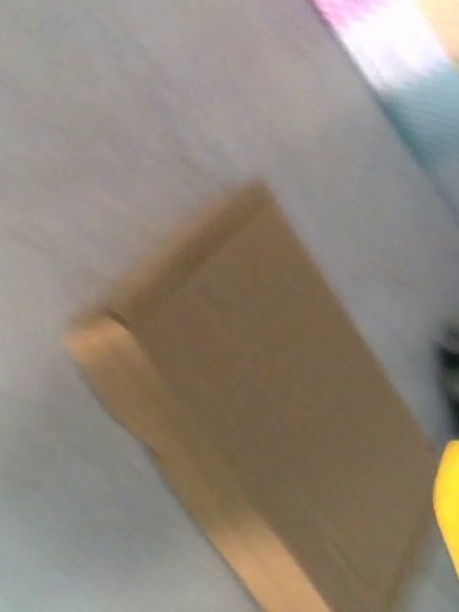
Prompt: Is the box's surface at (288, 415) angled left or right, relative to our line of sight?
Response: right

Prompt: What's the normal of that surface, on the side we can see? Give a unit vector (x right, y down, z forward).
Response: x=0.67, y=-0.16, z=-0.73

